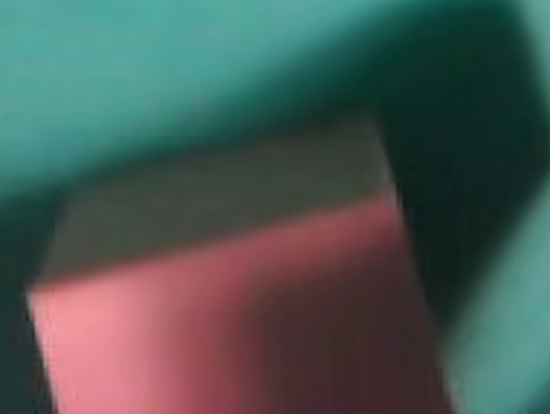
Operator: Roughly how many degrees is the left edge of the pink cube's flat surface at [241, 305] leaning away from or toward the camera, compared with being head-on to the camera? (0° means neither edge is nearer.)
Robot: away by 2°
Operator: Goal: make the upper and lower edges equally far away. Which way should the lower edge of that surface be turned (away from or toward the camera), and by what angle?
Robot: turn it toward the camera by 15°
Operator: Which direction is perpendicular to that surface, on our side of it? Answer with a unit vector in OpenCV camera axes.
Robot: (-0.02, 0.20, -0.98)
